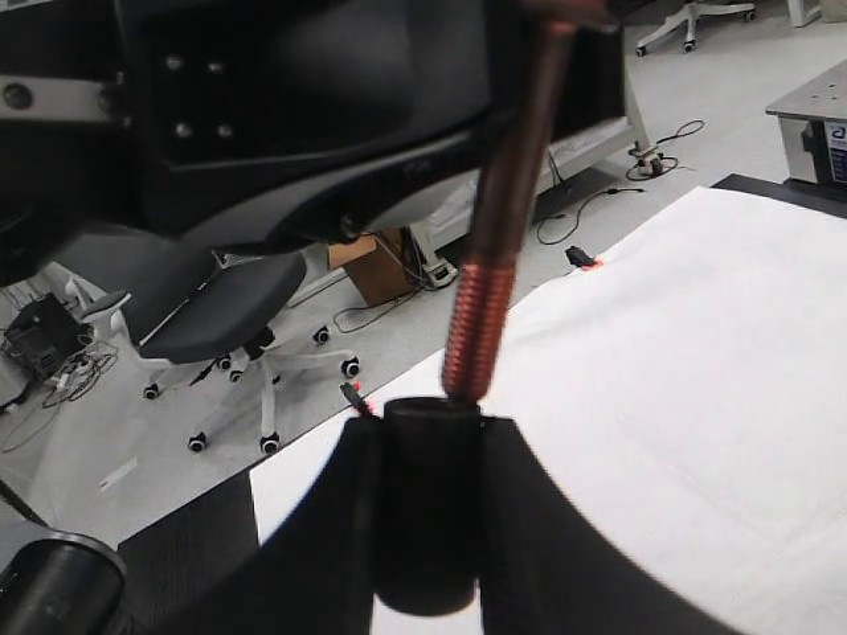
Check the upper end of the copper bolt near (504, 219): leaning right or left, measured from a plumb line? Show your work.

Ends: upper (556, 20); lower (457, 400)
Axis, lower to upper (right, down, forward): [0.19, -0.87, -0.46]
Up: [-0.43, -0.78, -0.45]
Result: Right

